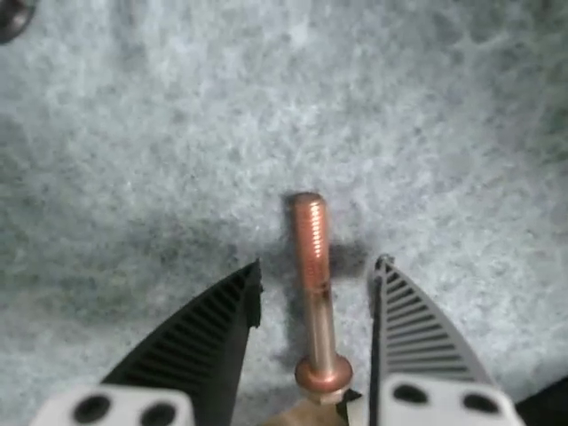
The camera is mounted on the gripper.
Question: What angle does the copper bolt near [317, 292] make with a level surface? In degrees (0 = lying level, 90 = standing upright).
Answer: 2 deg.

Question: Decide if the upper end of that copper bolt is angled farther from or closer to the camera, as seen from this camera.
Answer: Closer to the camera.

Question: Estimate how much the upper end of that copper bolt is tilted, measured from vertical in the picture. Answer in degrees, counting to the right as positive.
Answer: -6

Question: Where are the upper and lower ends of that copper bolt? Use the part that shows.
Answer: [307, 192] and [328, 403]

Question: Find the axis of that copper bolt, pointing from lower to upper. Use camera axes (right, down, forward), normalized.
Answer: (-0.11, -0.91, -0.39)

